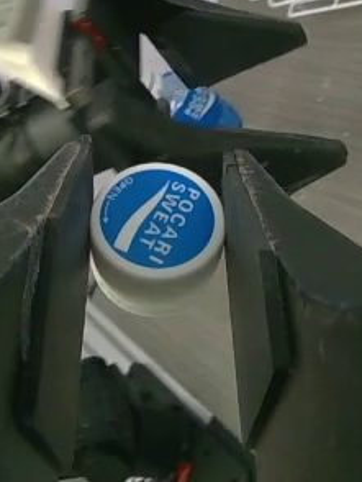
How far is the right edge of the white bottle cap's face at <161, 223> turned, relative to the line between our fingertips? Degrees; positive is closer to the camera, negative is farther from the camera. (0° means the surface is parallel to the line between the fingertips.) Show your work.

Normal (right, down, forward): x=0.14, y=-0.48, z=-0.86
Line between the fingertips: x=1.00, y=0.01, z=0.02
Result: -7

